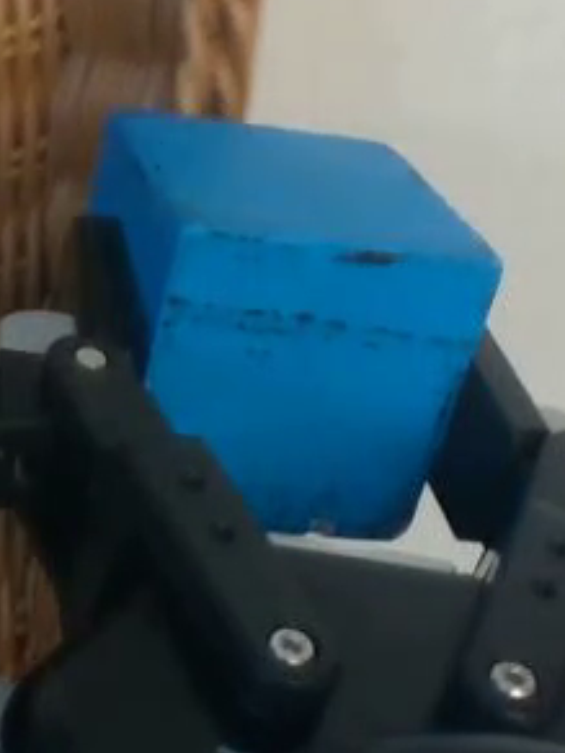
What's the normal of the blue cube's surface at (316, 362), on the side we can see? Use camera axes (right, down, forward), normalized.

x=0.19, y=0.44, z=-0.88

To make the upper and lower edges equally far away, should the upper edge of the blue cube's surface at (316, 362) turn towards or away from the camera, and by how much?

Turn it away from the camera by 26 degrees

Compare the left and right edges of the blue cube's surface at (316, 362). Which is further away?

The right edge

